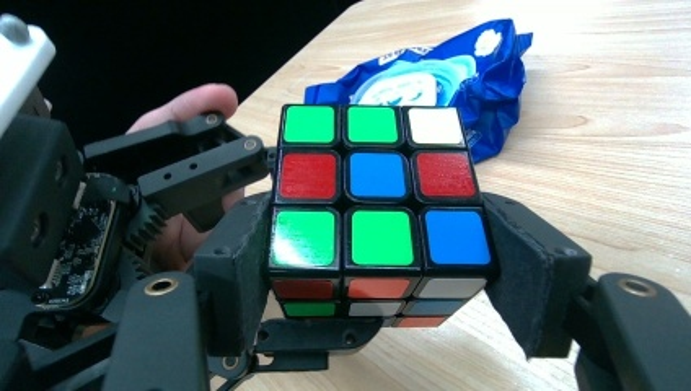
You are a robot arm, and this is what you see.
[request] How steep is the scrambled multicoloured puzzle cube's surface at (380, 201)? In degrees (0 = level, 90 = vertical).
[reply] 29°.
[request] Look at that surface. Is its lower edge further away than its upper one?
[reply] No.
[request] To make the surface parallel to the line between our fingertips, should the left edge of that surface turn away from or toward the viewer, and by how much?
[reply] Turn it 2° away from the viewer.
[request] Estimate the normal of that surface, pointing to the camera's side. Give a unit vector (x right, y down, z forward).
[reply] [0.04, -0.51, -0.86]
